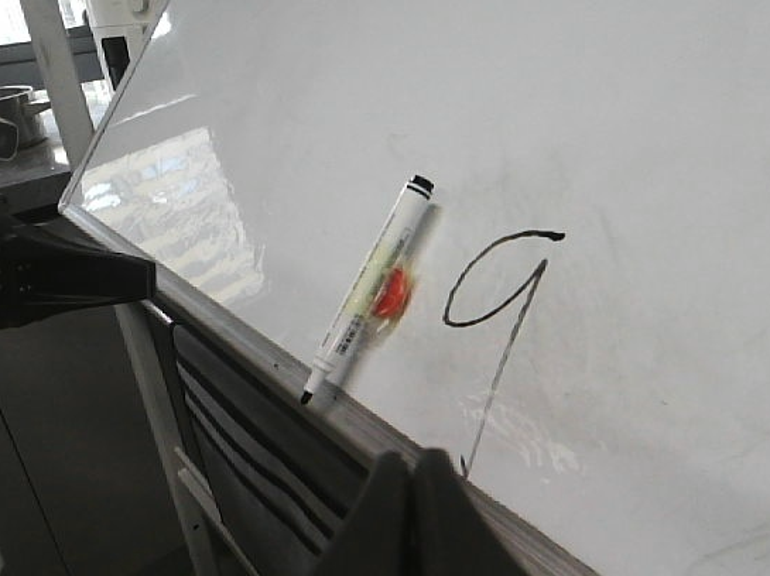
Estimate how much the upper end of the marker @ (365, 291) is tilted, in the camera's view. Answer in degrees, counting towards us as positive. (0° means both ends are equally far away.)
0
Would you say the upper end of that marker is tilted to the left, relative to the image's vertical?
no
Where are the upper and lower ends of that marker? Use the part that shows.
(426, 179) and (305, 404)
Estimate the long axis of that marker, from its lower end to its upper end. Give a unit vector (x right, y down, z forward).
(0.47, -0.88, 0.02)
